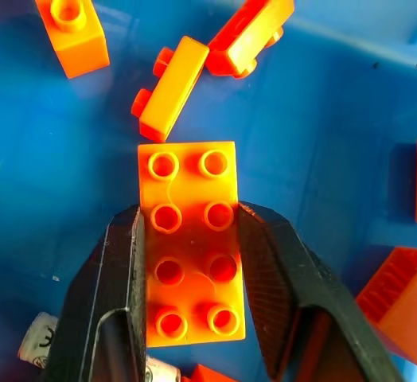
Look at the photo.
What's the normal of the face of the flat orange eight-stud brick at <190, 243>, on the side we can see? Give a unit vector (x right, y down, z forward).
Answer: x=0.17, y=-0.07, z=-0.98
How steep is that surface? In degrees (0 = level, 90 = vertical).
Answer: 3°
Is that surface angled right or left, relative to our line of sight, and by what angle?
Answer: Right by 7°
